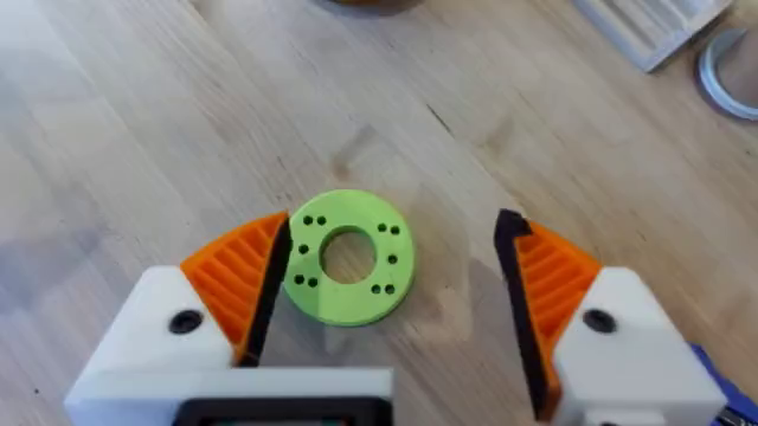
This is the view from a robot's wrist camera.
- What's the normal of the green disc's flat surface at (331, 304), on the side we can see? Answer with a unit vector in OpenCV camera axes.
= (0.06, -0.25, -0.97)
